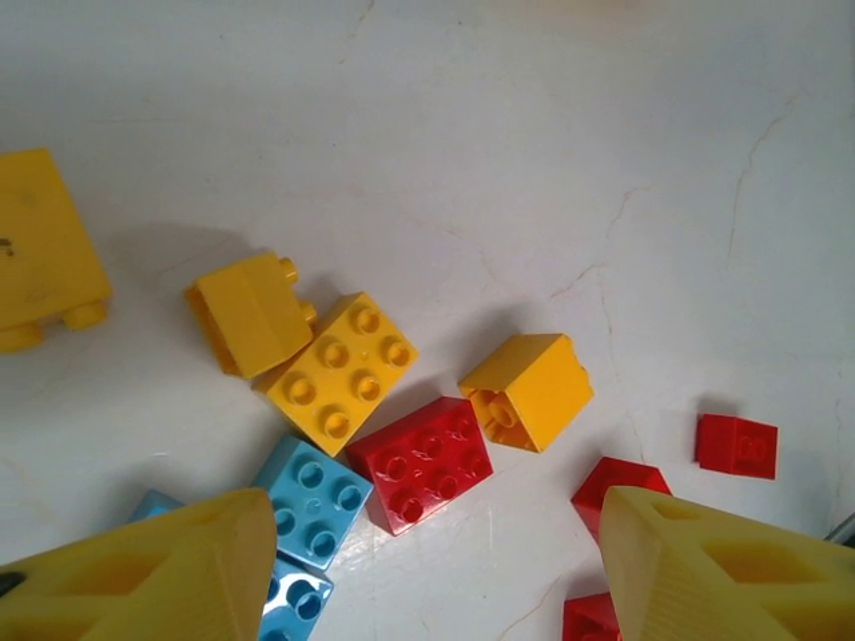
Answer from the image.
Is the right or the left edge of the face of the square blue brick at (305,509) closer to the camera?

left

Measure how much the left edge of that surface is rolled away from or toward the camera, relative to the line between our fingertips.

toward by 32 deg

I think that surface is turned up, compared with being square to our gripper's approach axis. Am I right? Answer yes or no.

yes

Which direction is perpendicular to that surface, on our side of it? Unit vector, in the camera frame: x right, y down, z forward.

[0.51, -0.09, -0.85]

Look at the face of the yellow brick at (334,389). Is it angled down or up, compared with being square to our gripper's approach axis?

up

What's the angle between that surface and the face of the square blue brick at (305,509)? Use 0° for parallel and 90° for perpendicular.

3 deg

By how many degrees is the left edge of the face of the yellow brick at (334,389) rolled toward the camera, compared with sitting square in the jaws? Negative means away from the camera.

33

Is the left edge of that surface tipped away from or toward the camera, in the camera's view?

toward

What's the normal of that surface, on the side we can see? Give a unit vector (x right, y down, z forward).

[0.53, -0.05, -0.85]

